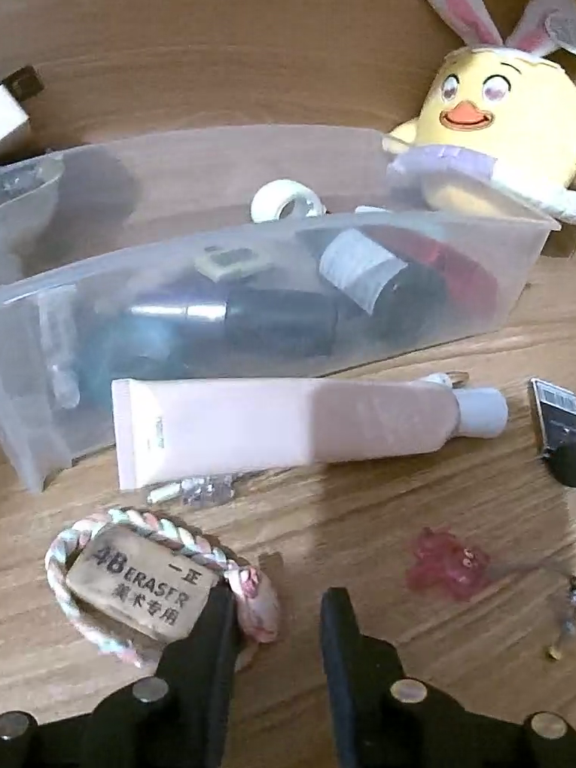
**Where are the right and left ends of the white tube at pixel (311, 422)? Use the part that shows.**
(507, 417) and (114, 436)

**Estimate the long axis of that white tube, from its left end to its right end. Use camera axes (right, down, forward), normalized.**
[0.95, -0.03, 0.31]

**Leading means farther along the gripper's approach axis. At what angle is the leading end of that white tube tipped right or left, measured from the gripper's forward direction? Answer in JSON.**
{"direction": "right", "degrees": 74}

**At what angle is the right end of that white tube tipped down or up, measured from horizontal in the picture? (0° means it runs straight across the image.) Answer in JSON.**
{"direction": "up", "degrees": 3}

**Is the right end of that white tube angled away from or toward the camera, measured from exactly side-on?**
Away

